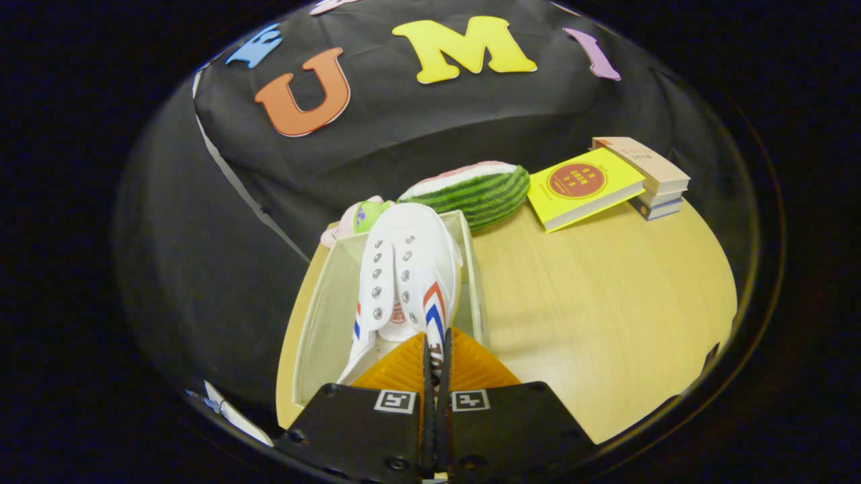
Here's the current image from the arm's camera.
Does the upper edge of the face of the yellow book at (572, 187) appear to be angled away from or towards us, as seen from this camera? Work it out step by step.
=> Normal (right, down, forward): [-0.60, -0.54, -0.59]
Result: Away
